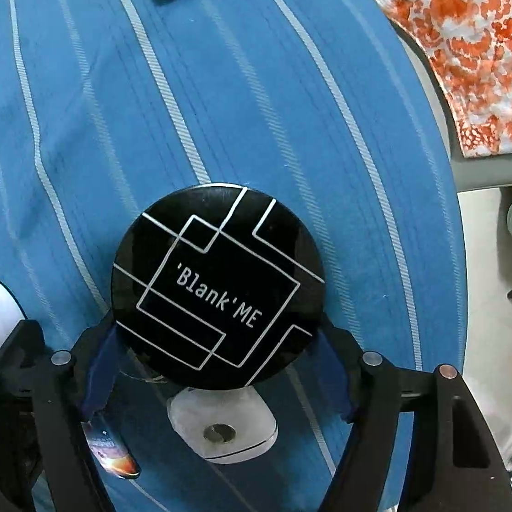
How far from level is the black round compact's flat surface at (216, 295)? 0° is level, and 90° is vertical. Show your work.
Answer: Normal (right, down, forward): (0.14, 0.17, -0.98)
Up: (0.10, 0.21, -0.97)
Result: 3°
